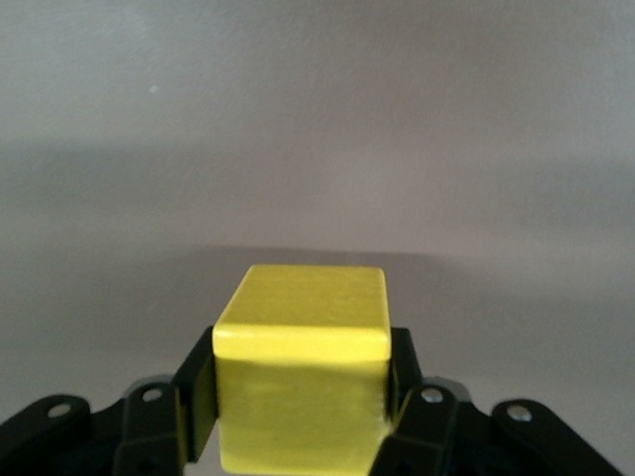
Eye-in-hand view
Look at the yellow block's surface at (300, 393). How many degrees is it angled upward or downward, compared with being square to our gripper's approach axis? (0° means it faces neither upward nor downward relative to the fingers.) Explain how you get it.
Normal (right, down, forward): x=-0.06, y=0.32, z=-0.94
Fingers: x=0.04, y=-0.23, z=0.97
Result: 6° down
